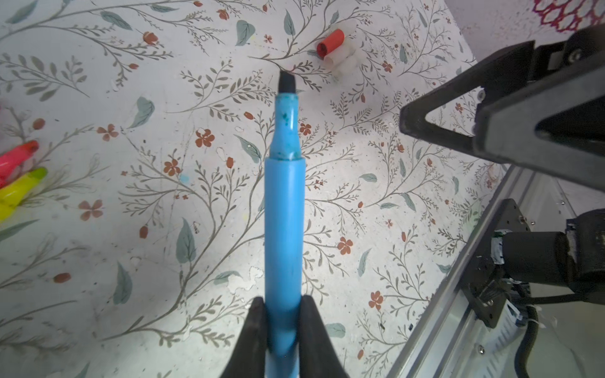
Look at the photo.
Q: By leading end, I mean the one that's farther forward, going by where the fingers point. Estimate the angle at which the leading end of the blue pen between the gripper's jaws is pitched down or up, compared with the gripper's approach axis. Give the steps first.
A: Ends: upper (285, 71); lower (280, 377)
Axis, lower to upper (right, down, forward): [0.03, -0.99, -0.17]
Fingers: [-0.08, -0.46, 0.89]
Result: up by 73 degrees
